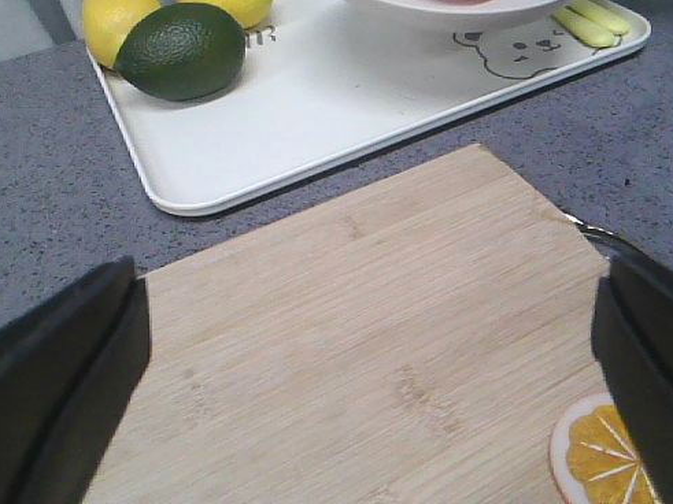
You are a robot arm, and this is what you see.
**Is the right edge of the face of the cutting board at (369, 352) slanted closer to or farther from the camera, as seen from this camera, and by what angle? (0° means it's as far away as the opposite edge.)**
5° closer to the camera

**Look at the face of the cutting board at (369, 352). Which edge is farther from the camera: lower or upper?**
the upper edge

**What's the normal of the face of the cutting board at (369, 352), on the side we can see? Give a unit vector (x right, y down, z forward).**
[-0.10, -0.69, -0.71]

